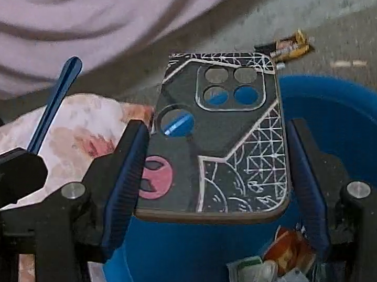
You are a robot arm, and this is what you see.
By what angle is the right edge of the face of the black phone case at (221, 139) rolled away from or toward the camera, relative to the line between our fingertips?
Toward by 4°
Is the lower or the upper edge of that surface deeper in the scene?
Upper
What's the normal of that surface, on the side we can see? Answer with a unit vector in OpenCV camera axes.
[-0.12, -0.45, -0.89]
